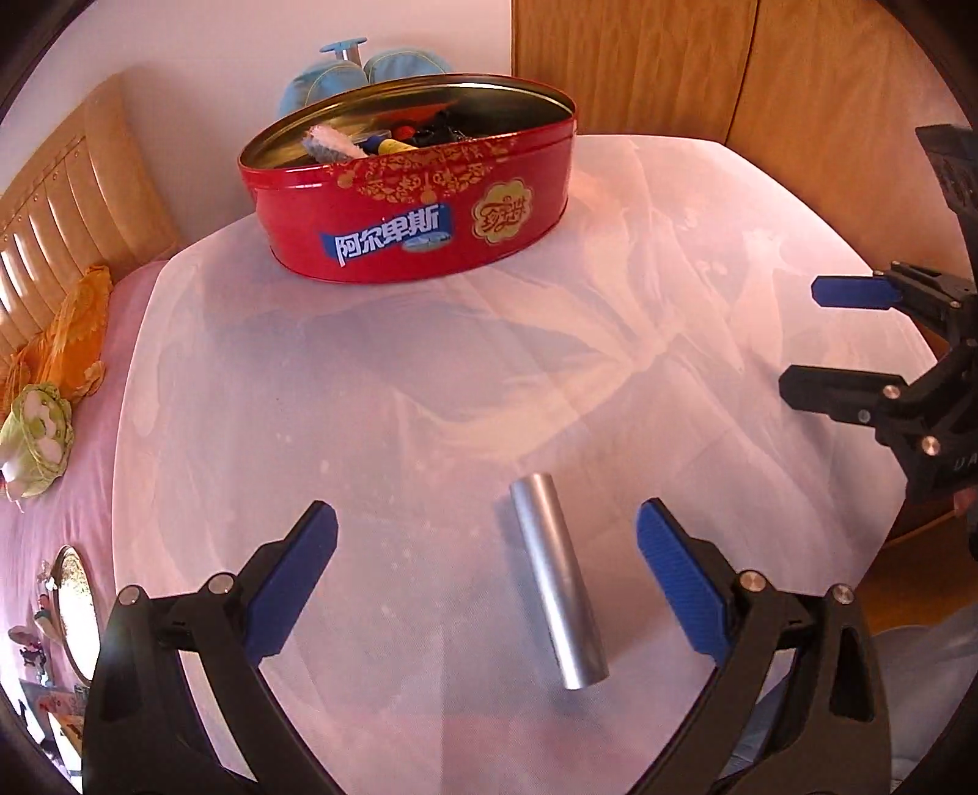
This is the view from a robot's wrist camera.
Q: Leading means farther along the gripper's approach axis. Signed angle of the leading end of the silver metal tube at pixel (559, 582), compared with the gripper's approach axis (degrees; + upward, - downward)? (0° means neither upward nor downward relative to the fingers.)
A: 44
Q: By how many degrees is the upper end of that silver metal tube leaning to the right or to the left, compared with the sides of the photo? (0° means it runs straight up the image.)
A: 17° left.
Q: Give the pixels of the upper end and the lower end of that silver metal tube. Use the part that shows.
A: (527, 476) and (590, 686)
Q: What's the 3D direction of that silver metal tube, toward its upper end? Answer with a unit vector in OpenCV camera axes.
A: [-0.25, -0.83, 0.50]
